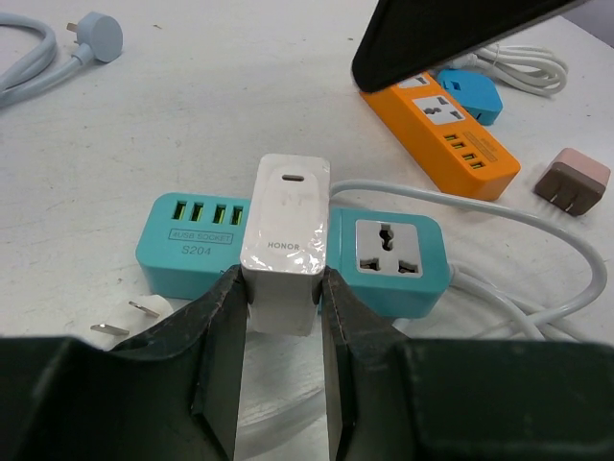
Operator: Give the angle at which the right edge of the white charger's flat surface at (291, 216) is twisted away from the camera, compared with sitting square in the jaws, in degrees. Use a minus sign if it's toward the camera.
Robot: 2
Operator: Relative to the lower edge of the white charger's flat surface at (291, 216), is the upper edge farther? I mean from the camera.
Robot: yes
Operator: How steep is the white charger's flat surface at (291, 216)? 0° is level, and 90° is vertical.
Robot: 7 deg
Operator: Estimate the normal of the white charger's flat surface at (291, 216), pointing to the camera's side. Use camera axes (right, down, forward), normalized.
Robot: x=0.04, y=-0.58, z=-0.81
